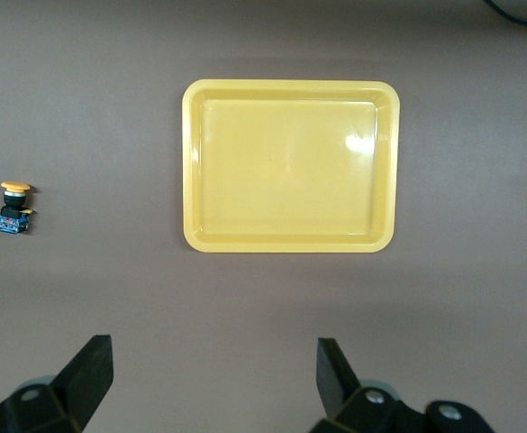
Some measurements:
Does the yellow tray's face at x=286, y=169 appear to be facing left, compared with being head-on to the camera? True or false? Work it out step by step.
Normal (right, down, forward): x=0.08, y=0.10, z=-0.99
Result: false
